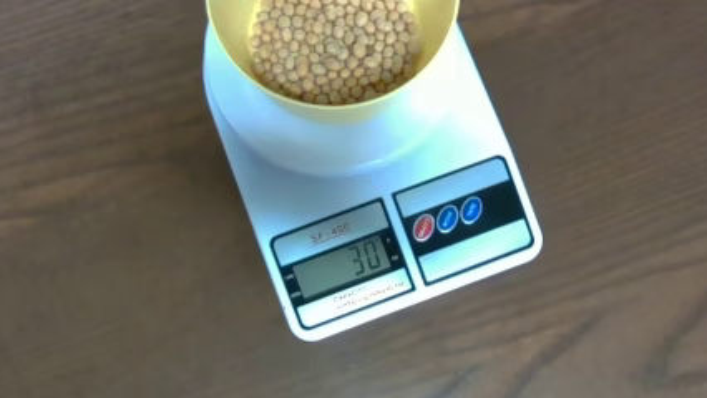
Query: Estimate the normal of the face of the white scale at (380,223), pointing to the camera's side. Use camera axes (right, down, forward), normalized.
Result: [0.03, -0.19, -0.98]
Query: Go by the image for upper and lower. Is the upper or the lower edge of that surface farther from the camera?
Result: upper
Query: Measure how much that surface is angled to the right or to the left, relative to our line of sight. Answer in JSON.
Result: {"direction": "right", "degrees": 5}
